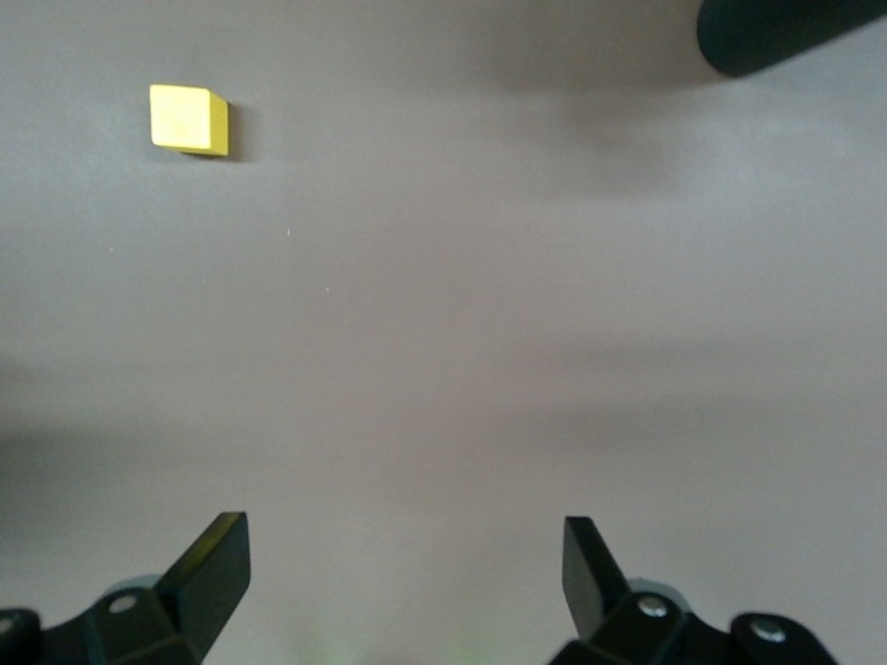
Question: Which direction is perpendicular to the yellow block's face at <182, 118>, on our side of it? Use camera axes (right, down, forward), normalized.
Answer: [0.12, 0.23, -0.97]

